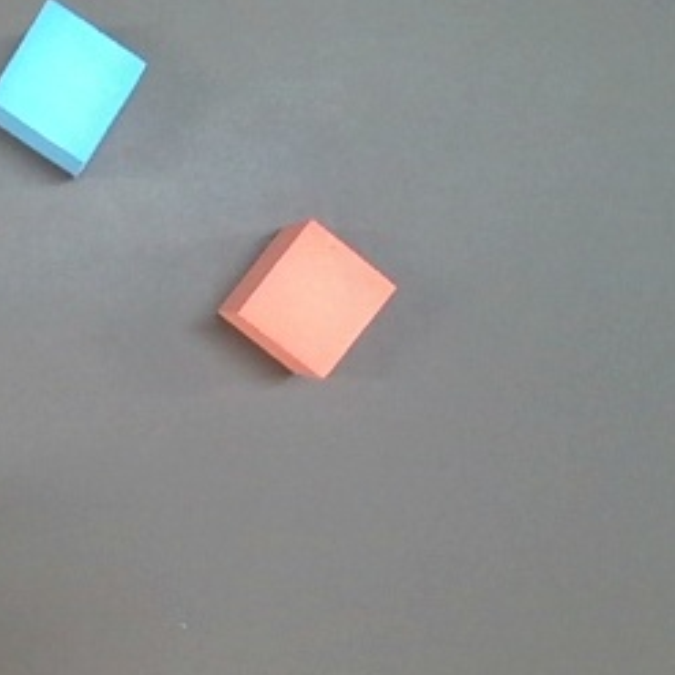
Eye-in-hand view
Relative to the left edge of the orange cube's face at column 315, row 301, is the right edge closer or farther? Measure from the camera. farther
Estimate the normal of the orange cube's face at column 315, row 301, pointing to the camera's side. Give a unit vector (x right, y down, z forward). [0.26, 0.03, -0.97]
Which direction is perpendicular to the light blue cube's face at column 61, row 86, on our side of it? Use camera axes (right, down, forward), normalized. [0.29, 0.05, -0.95]
